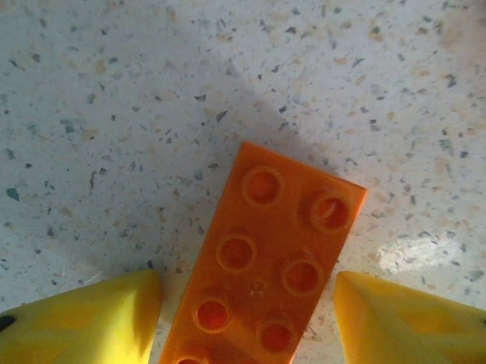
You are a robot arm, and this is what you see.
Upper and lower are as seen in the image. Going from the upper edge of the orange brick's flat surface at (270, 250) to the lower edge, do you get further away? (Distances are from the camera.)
yes
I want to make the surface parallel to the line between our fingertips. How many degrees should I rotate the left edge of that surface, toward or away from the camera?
turn it toward the camera by 3°
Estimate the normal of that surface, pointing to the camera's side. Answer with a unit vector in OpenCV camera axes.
(-0.07, 0.19, -0.98)
